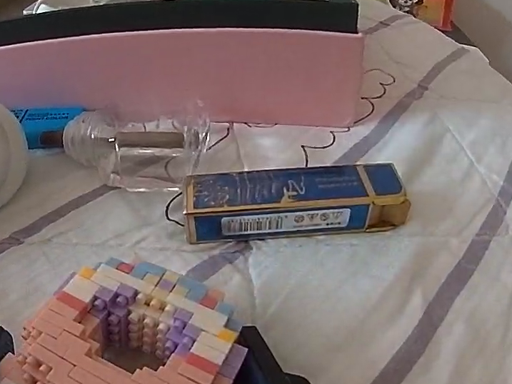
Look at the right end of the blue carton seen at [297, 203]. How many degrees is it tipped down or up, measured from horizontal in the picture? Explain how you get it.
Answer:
Ends: right [409, 196]; left [183, 210]
Result: up by 3°
